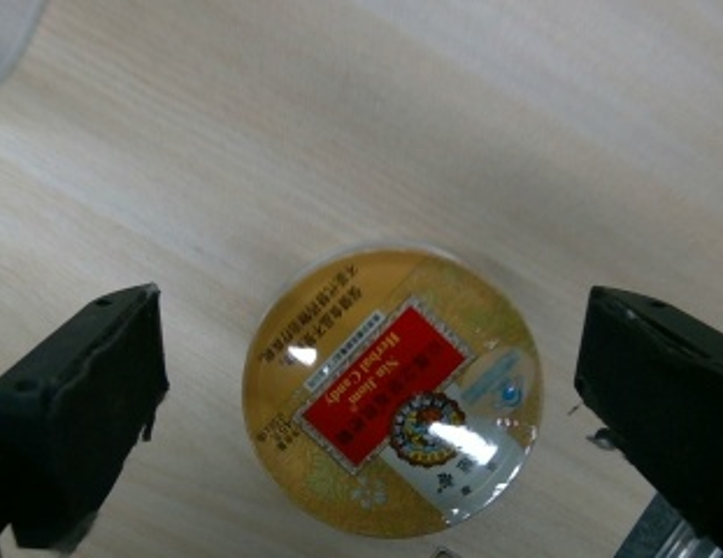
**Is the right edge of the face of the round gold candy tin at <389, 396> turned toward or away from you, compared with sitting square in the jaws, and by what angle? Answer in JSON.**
{"direction": "toward", "degrees": 3}

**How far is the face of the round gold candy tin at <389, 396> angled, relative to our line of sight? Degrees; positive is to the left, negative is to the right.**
-4

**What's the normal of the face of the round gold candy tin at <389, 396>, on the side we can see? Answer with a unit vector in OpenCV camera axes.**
x=0.02, y=0.07, z=-1.00

